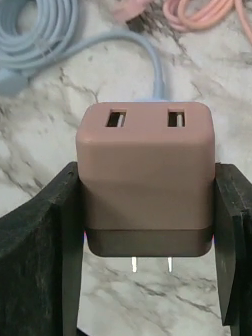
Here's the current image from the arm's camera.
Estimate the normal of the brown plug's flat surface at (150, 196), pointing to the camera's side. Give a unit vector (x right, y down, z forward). x=-0.12, y=0.48, z=-0.87
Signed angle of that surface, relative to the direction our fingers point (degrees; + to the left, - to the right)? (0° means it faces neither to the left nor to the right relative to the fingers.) 2
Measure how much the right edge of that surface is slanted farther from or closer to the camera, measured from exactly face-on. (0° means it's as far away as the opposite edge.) 5 degrees closer
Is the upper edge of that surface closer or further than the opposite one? closer
